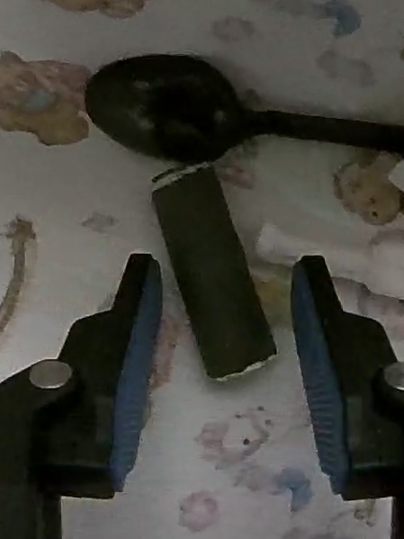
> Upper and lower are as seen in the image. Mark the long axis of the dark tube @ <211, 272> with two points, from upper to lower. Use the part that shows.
<178, 168> and <244, 374>
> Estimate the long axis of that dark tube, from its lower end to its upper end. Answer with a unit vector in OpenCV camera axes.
x=-0.30, y=-0.95, z=0.10
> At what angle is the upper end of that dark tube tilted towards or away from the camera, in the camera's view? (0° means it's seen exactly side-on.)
away by 6 degrees
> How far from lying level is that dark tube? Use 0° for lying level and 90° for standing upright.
0 degrees
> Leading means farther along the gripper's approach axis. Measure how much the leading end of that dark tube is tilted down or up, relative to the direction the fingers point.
up by 54 degrees
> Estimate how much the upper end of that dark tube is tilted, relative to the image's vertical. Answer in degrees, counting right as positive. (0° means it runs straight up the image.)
-18
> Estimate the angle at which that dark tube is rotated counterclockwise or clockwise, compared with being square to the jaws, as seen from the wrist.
counterclockwise by 22 degrees
